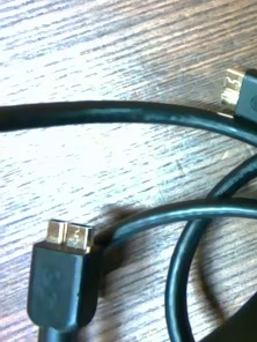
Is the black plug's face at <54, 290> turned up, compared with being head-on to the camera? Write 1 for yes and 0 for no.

0

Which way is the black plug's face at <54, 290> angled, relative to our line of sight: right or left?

Left.

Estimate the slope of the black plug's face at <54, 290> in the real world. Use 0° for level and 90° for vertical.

7 degrees.

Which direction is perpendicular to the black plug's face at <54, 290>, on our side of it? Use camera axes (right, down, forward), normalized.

(-0.53, 0.15, -0.83)

